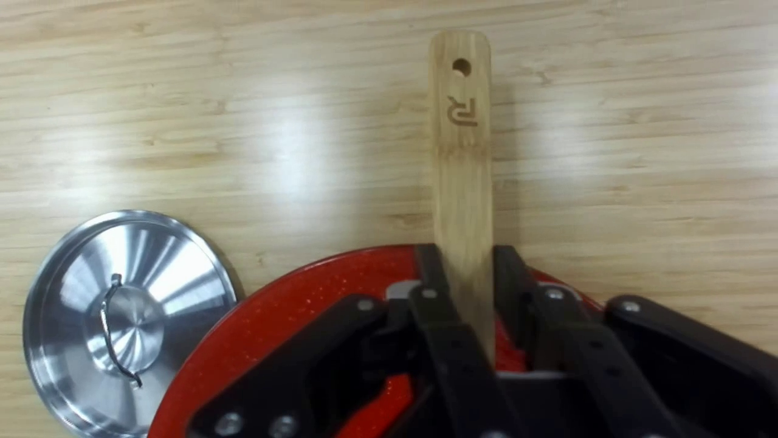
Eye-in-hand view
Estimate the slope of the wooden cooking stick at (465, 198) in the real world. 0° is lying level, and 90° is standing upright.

3°.

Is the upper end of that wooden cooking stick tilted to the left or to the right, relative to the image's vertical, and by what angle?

Left by 4°.

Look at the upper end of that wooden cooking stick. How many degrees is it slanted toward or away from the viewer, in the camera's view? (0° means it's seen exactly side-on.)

Away by 2°.

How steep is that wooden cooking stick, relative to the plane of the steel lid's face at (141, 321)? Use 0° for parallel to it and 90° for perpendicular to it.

5°.

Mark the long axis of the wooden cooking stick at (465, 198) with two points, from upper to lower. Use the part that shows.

(453, 30) and (477, 362)

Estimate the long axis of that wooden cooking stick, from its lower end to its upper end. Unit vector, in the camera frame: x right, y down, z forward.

(-0.07, -1.00, 0.00)

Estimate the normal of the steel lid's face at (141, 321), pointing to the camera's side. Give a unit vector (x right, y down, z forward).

(-0.15, -0.08, -0.99)

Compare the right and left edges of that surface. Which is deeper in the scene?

Left.

